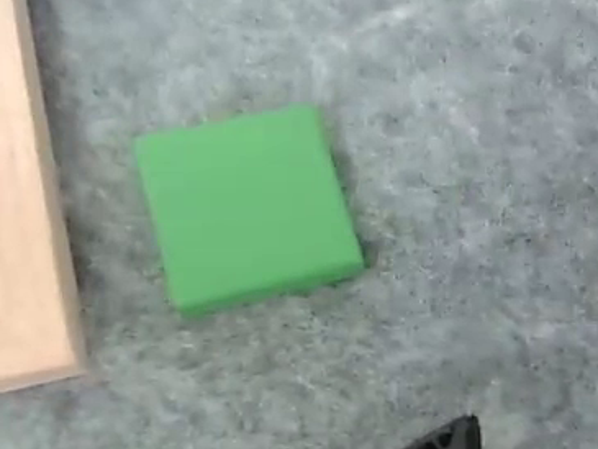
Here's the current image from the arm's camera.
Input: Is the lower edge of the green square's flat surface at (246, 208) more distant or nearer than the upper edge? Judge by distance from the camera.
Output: Nearer
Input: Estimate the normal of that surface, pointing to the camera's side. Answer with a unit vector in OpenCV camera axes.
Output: x=-0.09, y=-0.34, z=-0.93
